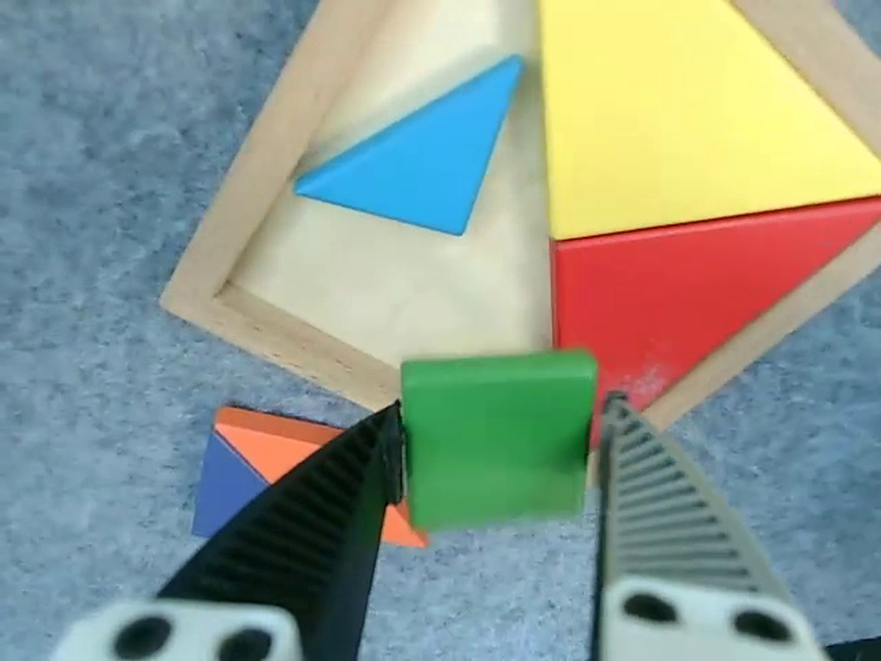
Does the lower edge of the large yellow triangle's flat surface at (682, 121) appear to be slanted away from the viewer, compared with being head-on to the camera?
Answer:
Yes.
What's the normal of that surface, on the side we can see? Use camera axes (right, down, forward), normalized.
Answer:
x=0.00, y=0.58, z=-0.81
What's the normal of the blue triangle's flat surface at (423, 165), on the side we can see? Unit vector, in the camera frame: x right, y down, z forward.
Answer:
x=0.00, y=0.58, z=-0.82
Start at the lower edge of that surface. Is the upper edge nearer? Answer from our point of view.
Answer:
Yes.
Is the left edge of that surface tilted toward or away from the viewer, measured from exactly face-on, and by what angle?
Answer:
Away by 2 deg.
